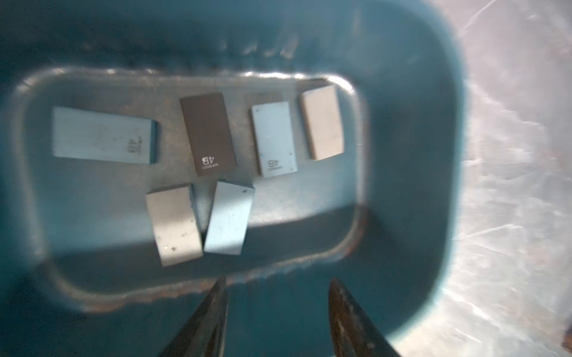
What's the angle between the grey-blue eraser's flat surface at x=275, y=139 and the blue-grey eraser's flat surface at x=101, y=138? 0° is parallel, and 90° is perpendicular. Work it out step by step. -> Normal (right, down, forward): x=0.27, y=0.16, z=-0.95
Other normal: x=0.28, y=0.17, z=-0.94
Result: 1 degree.
